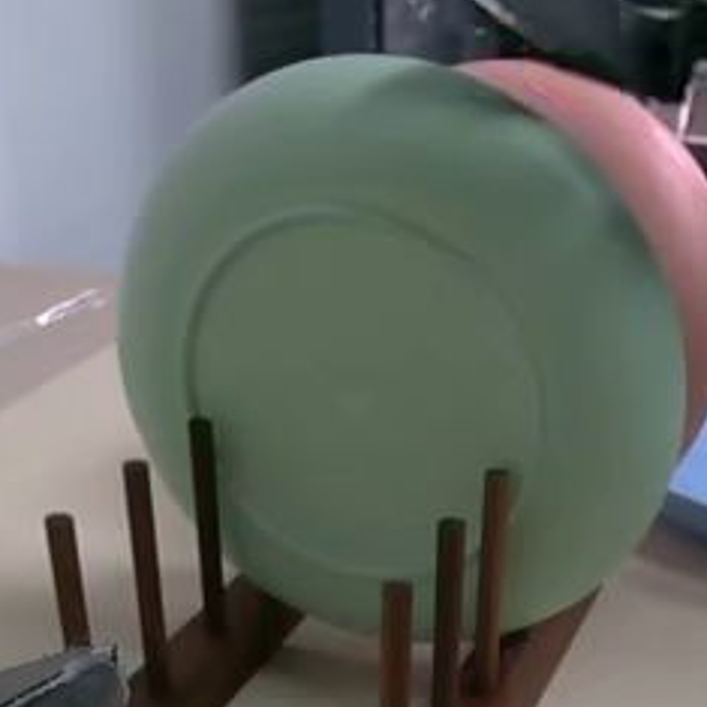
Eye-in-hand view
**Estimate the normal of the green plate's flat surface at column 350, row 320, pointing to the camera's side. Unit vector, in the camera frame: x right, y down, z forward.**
[-0.42, 0.31, -0.85]

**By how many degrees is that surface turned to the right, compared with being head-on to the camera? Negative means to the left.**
-26

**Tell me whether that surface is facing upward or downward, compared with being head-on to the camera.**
downward

